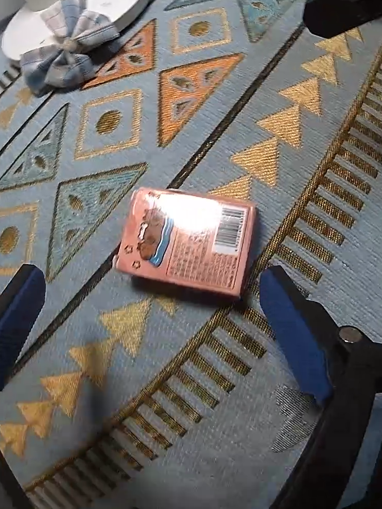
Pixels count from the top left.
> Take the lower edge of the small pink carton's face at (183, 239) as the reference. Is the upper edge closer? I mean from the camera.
no
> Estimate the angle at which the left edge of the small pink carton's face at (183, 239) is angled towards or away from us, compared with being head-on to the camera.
away by 7°
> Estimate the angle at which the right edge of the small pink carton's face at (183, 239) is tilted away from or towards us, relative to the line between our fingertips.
towards by 13°
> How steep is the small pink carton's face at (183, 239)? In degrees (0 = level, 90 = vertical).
7°
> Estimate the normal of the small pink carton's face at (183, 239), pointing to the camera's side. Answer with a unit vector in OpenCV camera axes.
x=-0.09, y=-0.12, z=-0.99
